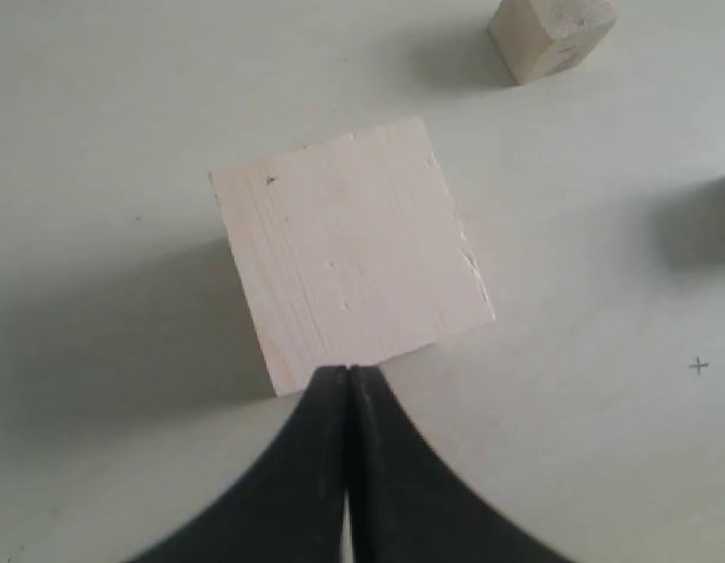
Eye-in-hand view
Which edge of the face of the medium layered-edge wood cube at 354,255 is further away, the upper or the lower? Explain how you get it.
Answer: Normal (right, down, forward): x=0.13, y=-0.21, z=-0.97
Result: upper
